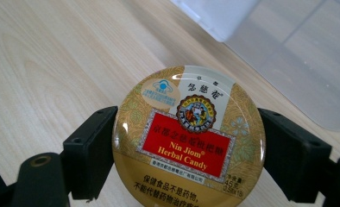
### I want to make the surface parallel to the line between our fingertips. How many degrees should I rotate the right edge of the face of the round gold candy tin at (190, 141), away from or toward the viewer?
Turn it 1° away from the viewer

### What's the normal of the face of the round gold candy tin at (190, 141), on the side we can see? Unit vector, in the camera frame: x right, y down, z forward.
(0.00, -0.21, -0.98)

